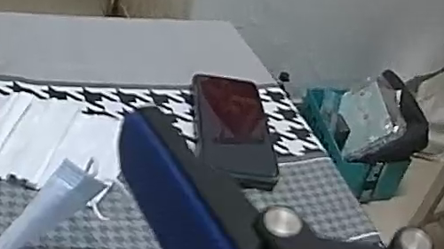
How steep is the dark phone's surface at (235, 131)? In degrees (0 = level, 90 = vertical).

1°

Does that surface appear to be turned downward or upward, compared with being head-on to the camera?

upward

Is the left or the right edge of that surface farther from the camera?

the right edge

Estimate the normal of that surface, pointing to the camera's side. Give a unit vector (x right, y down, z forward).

[0.27, -0.79, -0.55]

